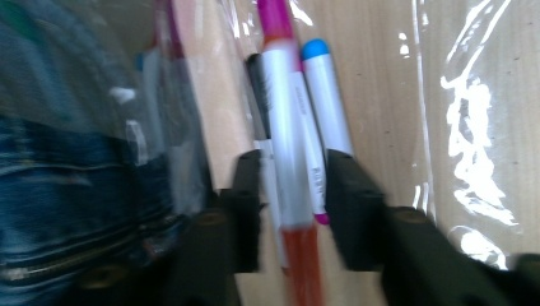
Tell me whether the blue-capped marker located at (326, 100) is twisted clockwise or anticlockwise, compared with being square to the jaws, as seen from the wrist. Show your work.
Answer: Ends: upper (312, 39); lower (340, 157)
Axis, lower to upper (right, down, forward): x=-0.26, y=-0.96, z=-0.12
Fingers: x=-0.01, y=-0.31, z=0.95
Result: Anticlockwise
